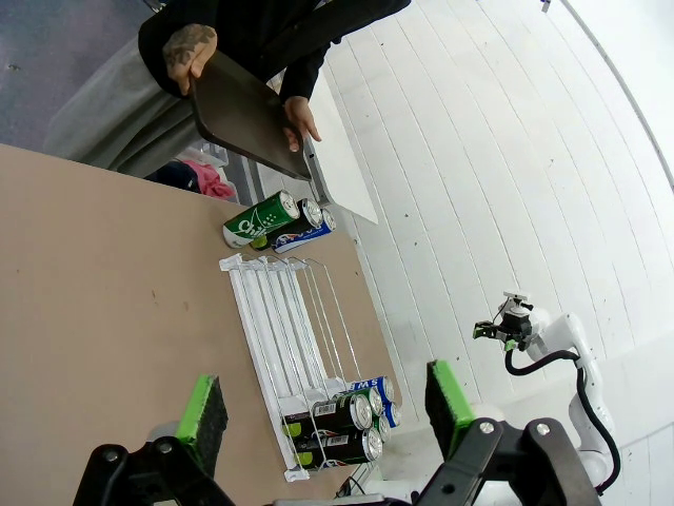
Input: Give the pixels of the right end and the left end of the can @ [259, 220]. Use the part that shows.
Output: [294, 202] and [224, 239]
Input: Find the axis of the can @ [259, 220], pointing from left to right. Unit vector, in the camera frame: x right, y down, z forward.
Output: x=0.86, y=-0.37, z=-0.35
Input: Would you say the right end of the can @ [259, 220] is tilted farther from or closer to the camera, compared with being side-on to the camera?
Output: Closer to the camera.
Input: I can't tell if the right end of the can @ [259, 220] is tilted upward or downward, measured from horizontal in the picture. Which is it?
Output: Upward.
